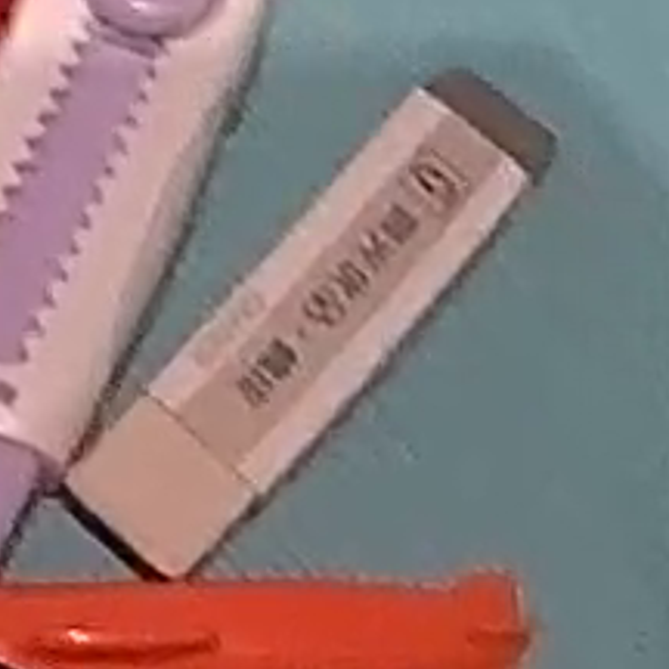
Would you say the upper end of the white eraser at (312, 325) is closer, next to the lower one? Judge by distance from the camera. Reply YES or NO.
NO
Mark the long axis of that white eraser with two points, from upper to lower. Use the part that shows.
(503, 98) and (108, 542)
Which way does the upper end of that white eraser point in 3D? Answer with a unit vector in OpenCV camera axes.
(0.62, -0.69, 0.38)
